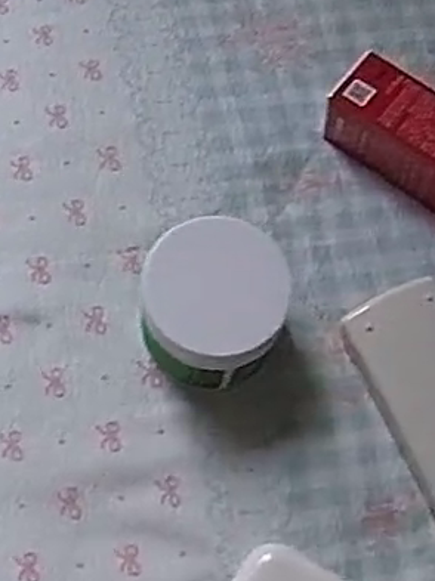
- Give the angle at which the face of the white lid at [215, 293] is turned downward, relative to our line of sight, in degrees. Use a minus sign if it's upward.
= -21
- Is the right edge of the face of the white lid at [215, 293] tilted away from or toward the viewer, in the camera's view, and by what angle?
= away from the viewer by 3 degrees
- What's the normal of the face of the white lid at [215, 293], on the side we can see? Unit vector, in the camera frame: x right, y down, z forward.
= [0.06, -0.37, -0.93]
